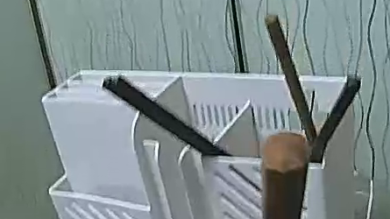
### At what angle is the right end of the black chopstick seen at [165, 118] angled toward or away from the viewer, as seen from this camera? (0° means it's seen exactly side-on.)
away by 27°

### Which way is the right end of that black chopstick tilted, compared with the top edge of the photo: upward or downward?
down

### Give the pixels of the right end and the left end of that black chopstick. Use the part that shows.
[224, 160] and [106, 76]

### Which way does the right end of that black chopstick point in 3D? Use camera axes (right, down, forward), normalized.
x=0.71, y=0.52, z=0.48

